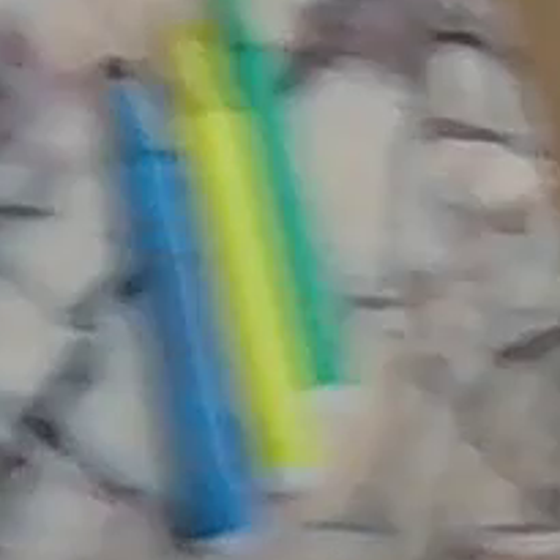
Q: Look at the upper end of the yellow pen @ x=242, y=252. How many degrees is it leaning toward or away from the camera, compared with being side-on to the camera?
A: away from the camera by 3°
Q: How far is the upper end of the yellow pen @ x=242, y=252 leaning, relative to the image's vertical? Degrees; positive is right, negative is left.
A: -13
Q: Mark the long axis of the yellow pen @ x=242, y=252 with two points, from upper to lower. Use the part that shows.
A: x=188, y=22 and x=296, y=482
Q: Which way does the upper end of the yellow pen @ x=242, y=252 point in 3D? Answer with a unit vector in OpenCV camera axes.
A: (-0.23, -0.97, 0.04)
